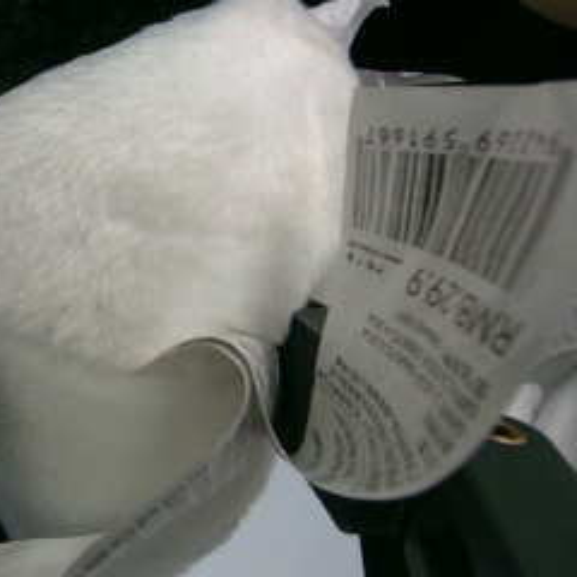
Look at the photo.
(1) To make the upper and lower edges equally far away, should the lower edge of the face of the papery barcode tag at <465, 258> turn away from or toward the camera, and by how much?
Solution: turn it 2° away from the camera
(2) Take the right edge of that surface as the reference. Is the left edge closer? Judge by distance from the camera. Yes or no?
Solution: no
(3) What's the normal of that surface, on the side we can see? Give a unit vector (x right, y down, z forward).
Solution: (-0.87, -0.01, -0.49)
